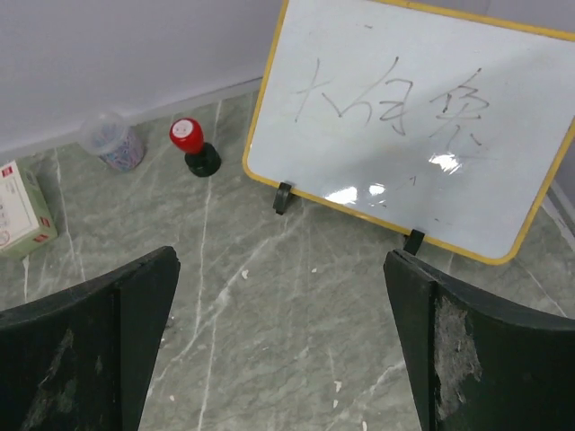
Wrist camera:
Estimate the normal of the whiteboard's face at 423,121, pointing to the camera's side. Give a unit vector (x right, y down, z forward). x=-0.33, y=0.15, z=-0.93
